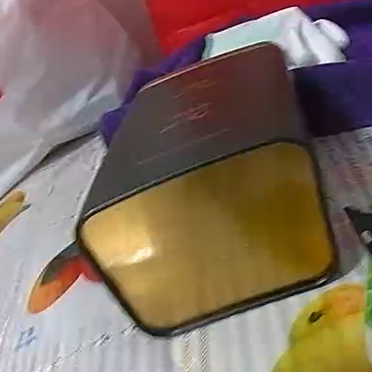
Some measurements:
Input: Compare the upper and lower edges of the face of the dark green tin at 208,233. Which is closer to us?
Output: the upper edge
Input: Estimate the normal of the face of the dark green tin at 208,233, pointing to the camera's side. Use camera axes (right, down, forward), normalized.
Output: x=-0.06, y=0.52, z=-0.85
